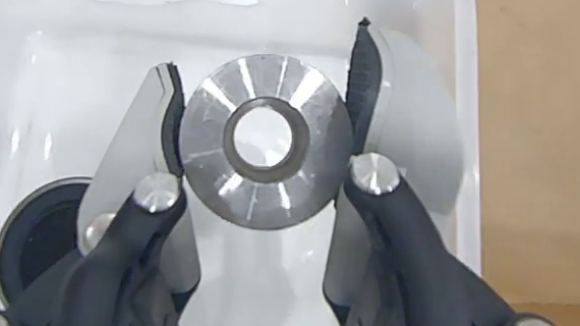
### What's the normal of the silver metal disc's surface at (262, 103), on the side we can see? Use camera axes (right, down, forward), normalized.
x=0.04, y=0.01, z=-1.00

